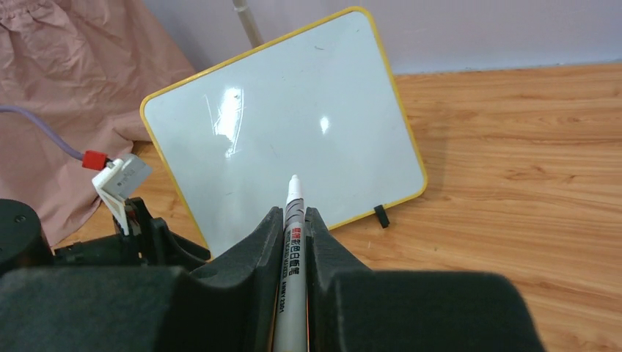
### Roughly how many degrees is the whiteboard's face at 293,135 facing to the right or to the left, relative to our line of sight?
4 degrees left

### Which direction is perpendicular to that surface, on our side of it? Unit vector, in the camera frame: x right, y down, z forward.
x=-0.01, y=0.19, z=-0.98

